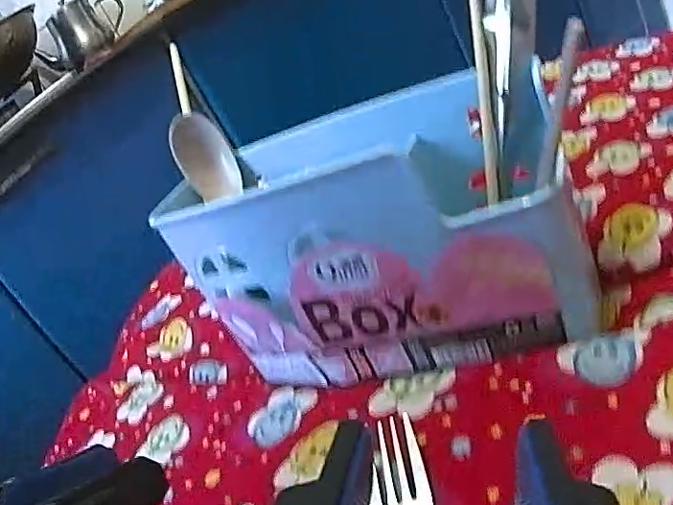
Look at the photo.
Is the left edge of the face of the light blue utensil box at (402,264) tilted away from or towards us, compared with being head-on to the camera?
Away.
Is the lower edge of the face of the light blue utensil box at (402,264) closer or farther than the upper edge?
Farther.
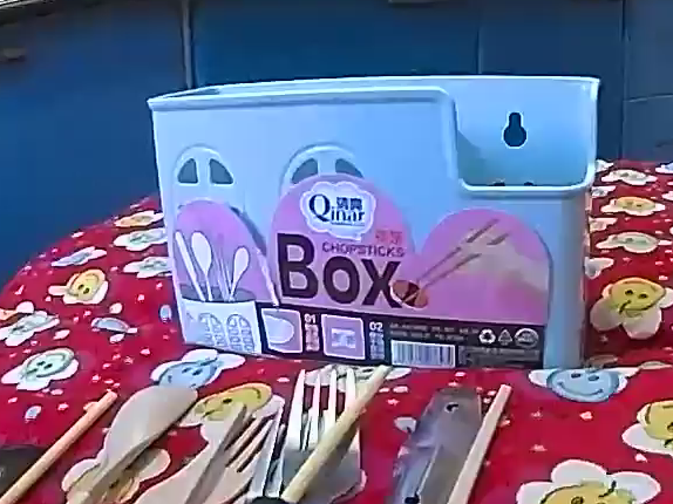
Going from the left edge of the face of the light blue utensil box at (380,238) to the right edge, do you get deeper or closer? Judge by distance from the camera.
Closer.
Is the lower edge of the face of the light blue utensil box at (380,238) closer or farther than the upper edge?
Farther.
